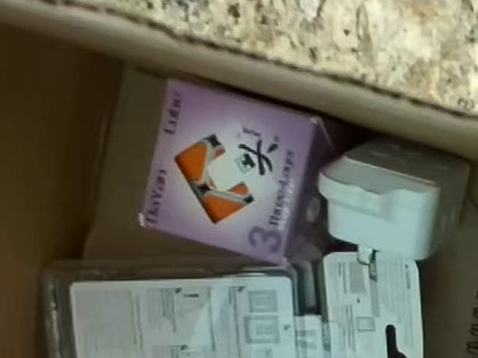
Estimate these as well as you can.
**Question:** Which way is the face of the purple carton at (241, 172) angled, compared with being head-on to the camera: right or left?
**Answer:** Left

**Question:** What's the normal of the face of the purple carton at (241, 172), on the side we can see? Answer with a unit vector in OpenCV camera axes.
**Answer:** x=-0.46, y=-0.02, z=-0.89

